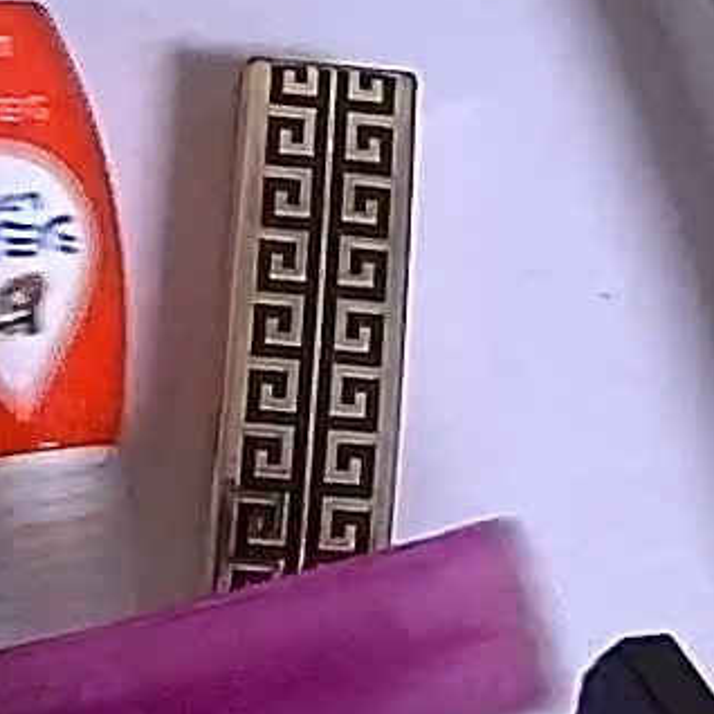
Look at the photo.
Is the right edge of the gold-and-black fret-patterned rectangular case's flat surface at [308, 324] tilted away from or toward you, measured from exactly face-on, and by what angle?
Away from me by 7°
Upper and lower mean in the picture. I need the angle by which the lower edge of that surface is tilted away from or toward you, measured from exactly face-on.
Toward me by 10°
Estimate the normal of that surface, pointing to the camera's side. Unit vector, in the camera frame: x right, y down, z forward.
[0.16, -0.16, -0.97]
